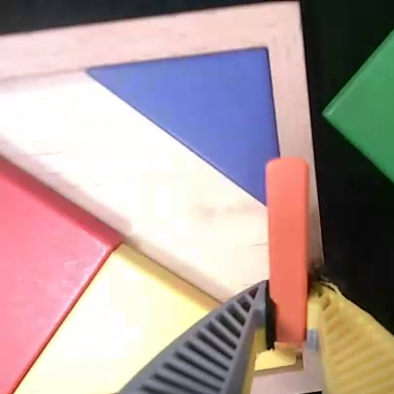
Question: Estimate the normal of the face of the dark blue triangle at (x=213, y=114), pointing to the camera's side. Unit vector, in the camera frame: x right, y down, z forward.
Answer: [-0.18, 0.27, -0.95]

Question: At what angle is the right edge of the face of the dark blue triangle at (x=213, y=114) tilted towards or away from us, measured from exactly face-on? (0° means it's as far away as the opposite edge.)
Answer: 9° towards us

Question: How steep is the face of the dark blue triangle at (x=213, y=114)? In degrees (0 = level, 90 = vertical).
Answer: 3°

